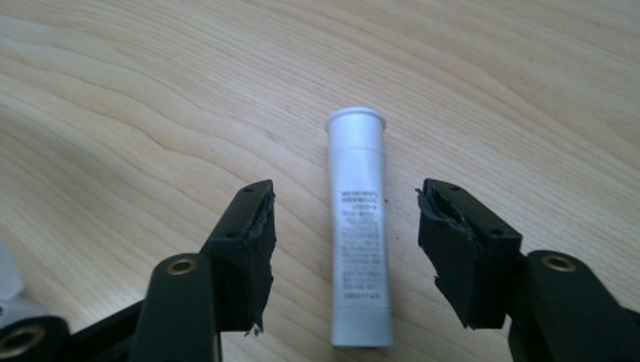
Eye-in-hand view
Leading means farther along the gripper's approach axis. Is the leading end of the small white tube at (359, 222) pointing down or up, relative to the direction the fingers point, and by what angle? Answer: up by 50°
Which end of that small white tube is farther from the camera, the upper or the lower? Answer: the upper end
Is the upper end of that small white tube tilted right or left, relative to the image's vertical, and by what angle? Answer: left by 1°
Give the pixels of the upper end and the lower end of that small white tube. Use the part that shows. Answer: (356, 107) and (361, 346)
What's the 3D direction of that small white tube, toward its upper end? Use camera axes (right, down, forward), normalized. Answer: x=0.02, y=-0.93, z=0.38
